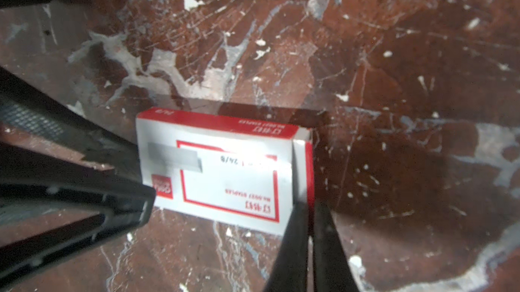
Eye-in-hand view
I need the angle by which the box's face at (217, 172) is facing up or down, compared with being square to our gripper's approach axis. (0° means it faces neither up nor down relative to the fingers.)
15° up
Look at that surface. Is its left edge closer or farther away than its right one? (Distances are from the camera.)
farther away
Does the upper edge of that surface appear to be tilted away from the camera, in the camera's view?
no
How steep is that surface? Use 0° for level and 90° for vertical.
1°
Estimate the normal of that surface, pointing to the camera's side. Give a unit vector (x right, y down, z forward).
(-0.40, 0.45, -0.80)
